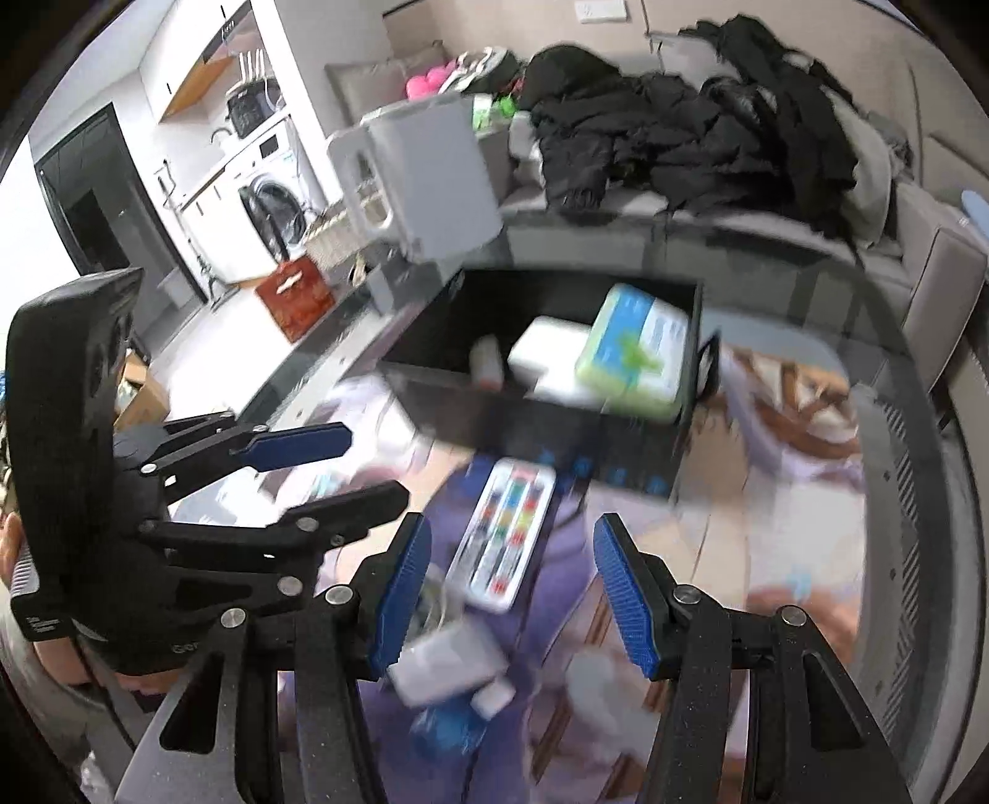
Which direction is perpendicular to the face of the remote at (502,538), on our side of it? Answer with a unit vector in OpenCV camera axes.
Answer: x=-0.25, y=-0.65, z=-0.72
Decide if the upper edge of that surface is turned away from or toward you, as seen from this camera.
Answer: Away from me
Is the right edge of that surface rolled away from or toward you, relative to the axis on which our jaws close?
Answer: Toward me
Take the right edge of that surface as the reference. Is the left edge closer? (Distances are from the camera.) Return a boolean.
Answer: False
